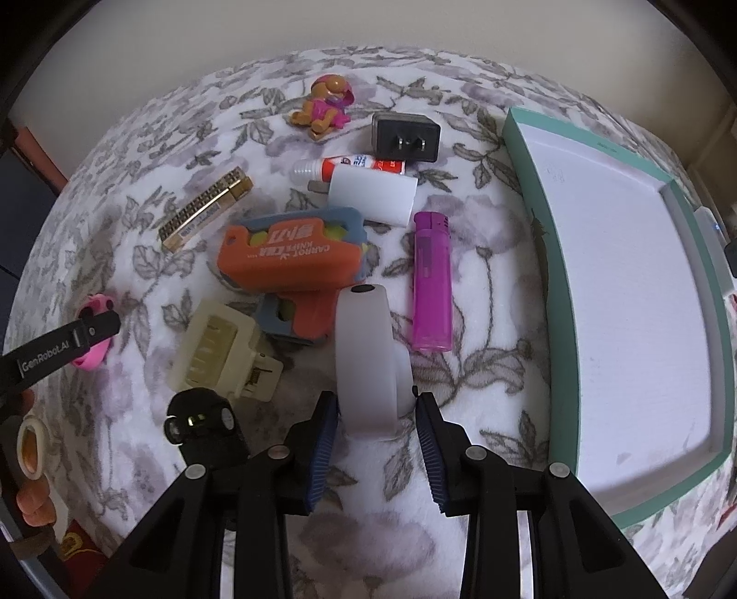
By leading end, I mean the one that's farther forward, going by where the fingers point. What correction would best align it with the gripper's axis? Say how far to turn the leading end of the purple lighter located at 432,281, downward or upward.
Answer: Turn it 60° downward
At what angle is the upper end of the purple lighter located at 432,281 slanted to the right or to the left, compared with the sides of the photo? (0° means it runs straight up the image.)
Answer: 0°
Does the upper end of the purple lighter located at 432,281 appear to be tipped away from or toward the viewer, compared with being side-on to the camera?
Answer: Away from the viewer
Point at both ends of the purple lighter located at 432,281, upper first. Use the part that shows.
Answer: 430,211 and 431,351
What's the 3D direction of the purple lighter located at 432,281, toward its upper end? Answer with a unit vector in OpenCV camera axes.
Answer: [0.08, -0.93, 0.35]
